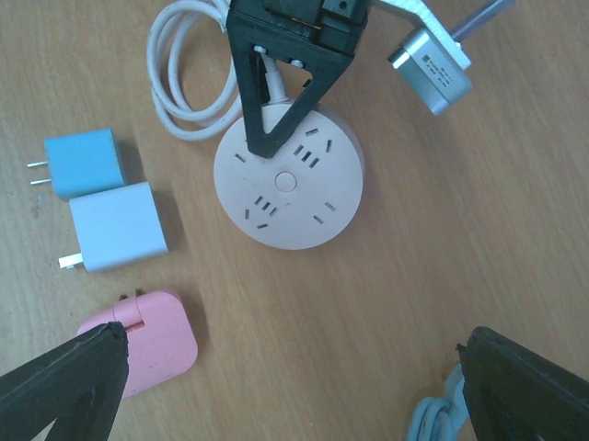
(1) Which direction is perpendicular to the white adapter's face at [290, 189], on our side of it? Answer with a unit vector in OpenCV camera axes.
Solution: x=-0.20, y=0.34, z=-0.92
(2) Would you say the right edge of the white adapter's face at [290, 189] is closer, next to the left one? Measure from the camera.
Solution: Yes.
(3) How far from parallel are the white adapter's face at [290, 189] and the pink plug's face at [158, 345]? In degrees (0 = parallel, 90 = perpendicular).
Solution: 37 deg.
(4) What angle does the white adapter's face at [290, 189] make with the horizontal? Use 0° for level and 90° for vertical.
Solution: 41 deg.
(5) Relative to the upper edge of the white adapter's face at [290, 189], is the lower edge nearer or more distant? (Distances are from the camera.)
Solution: More distant.
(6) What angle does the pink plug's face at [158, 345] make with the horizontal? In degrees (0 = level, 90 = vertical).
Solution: 14 deg.
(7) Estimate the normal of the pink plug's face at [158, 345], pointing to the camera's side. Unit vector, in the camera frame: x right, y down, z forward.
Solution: x=0.34, y=0.03, z=-0.94
